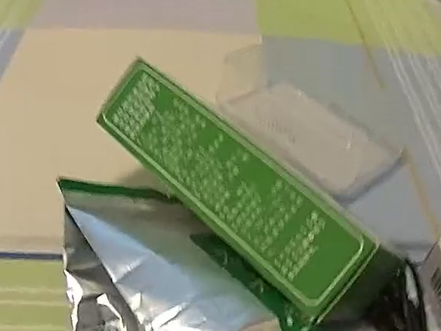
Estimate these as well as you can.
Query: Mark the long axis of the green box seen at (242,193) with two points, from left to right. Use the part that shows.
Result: (115,84) and (366,306)
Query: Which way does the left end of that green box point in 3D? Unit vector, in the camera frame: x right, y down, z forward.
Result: (-0.66, -0.57, 0.49)
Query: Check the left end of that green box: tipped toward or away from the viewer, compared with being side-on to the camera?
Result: away
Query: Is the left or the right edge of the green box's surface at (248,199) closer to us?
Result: right
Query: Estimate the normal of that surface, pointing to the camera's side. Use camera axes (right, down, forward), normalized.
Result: (-0.42, -0.27, -0.87)
